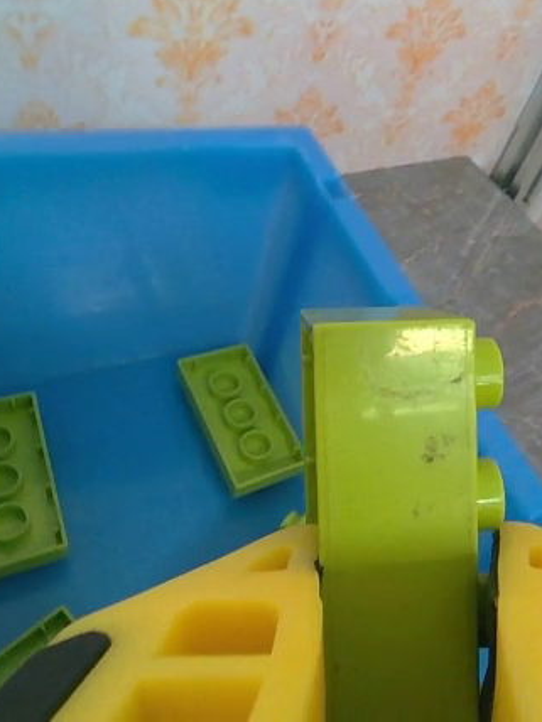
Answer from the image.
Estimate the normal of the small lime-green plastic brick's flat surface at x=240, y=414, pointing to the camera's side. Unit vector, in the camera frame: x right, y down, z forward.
(0.14, -0.58, -0.80)
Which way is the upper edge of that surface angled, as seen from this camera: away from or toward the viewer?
Away from the viewer
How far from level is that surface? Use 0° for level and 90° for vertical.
4°
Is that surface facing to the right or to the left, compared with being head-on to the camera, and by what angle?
7° to the right
